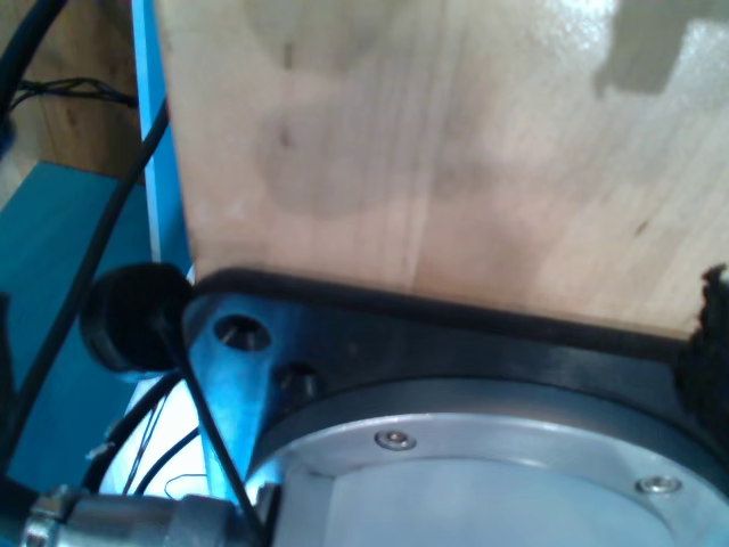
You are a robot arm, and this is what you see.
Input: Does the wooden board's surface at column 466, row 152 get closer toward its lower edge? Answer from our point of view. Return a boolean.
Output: False
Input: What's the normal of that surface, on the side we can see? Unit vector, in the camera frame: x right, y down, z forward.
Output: (-0.14, 0.70, -0.70)
